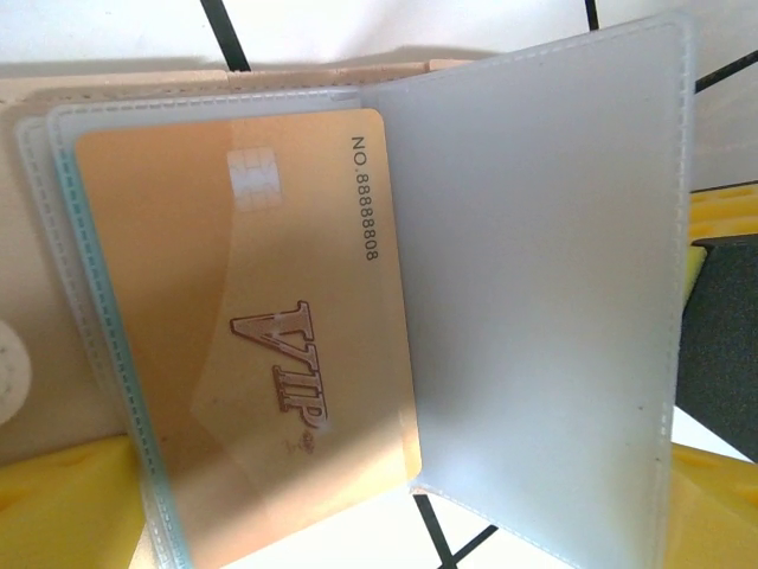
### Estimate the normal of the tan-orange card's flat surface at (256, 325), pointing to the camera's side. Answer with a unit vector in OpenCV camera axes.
x=0.46, y=0.20, z=-0.87

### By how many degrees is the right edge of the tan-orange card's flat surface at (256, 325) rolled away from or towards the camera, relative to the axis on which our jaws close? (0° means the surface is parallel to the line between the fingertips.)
Away by 27°

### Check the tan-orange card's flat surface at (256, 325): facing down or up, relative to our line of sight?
Down

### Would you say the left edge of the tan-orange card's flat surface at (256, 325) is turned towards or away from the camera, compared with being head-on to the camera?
Towards

